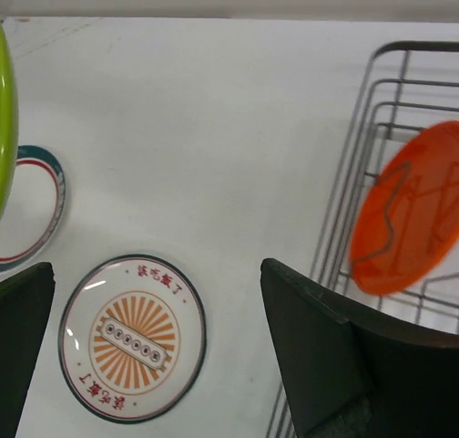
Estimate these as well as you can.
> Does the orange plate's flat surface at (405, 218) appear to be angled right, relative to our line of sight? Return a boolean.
False
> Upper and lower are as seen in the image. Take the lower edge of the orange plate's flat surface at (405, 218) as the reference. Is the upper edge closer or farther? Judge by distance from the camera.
Farther
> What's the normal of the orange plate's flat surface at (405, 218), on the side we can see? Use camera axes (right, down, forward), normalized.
[-0.91, -0.40, -0.14]
